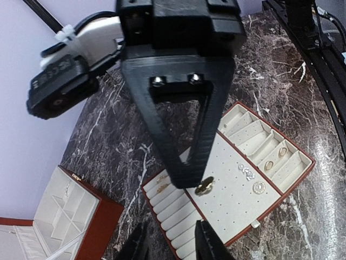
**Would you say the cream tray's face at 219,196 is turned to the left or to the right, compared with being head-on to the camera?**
to the left

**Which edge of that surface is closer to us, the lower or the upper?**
the lower edge

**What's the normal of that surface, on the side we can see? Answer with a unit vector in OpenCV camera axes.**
x=-0.51, y=-0.52, z=-0.69

